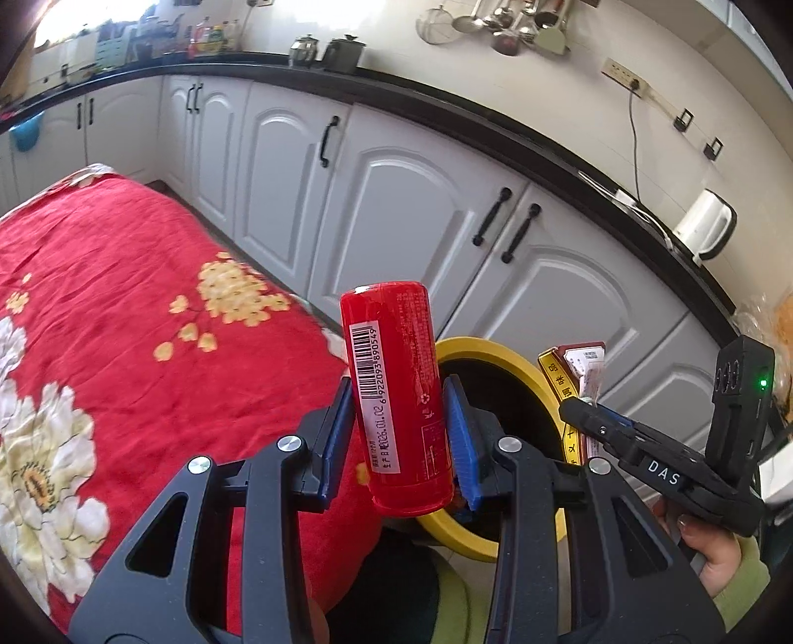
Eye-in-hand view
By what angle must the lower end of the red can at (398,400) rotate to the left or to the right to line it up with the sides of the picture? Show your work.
Ends: lower (416,516); upper (380,283)
Result: turn it 9° left
